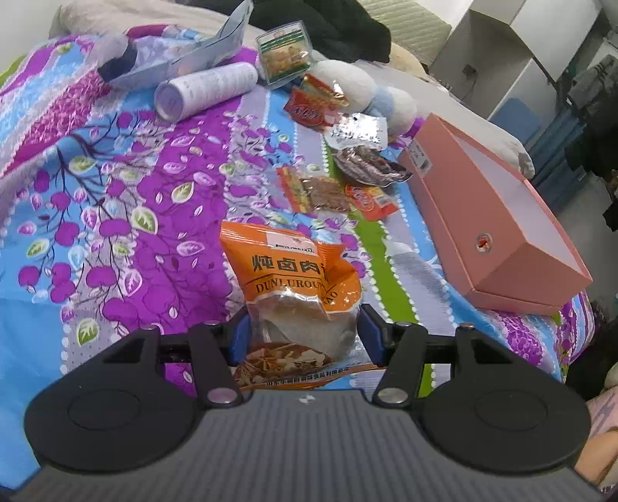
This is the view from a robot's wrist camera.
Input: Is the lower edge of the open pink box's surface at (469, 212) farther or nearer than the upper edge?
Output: nearer
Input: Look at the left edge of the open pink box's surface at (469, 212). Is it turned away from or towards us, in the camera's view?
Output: away
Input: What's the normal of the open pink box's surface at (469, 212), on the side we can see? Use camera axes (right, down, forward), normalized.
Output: (-0.92, -0.22, -0.33)
